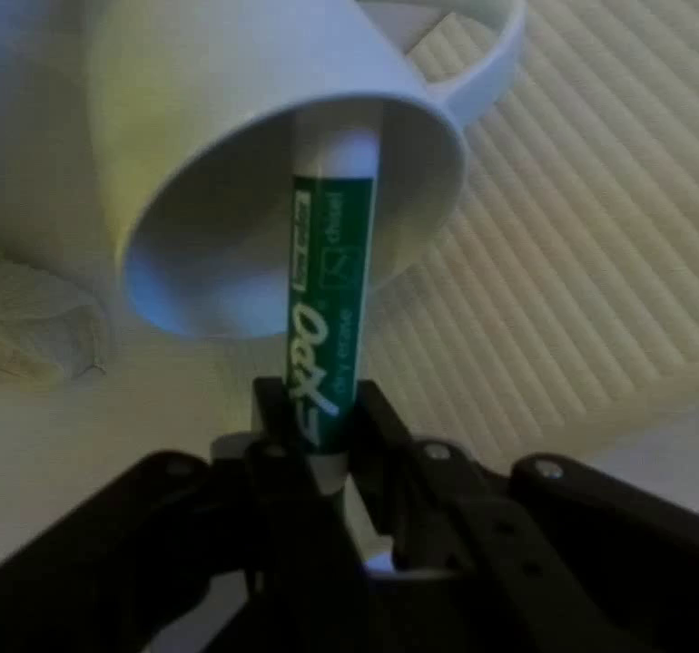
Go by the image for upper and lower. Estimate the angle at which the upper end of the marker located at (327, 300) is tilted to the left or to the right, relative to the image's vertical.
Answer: 3 deg to the right.
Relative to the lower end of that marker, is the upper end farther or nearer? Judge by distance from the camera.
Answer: Nearer.
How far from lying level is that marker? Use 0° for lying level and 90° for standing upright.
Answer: 27 deg.
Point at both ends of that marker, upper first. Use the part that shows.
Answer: (339, 100) and (316, 493)
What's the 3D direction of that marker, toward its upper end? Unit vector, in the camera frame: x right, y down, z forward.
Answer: [0.07, -0.86, -0.51]
